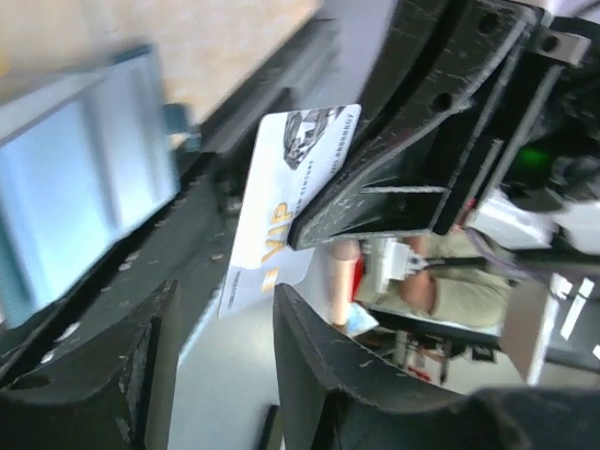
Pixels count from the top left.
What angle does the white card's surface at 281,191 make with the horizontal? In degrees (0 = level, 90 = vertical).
29°.
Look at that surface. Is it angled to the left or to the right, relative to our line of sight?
Right.
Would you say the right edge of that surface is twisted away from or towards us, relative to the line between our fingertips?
Away.
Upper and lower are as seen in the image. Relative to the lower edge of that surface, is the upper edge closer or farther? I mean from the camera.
Closer.
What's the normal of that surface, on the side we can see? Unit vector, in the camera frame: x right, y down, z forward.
[0.70, 0.46, -0.54]
